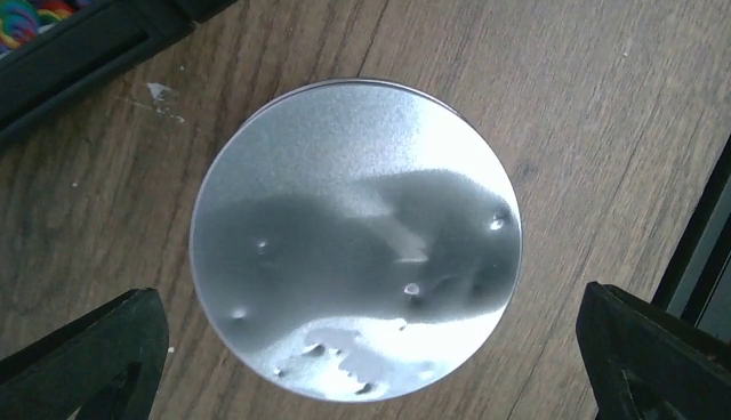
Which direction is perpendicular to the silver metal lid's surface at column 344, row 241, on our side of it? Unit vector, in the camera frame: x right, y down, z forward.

[0.01, 0.24, -0.97]

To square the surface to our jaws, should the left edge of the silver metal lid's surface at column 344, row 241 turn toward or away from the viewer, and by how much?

turn it away from the viewer by 2 degrees

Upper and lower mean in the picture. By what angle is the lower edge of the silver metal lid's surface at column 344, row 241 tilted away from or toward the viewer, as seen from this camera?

away from the viewer by 18 degrees

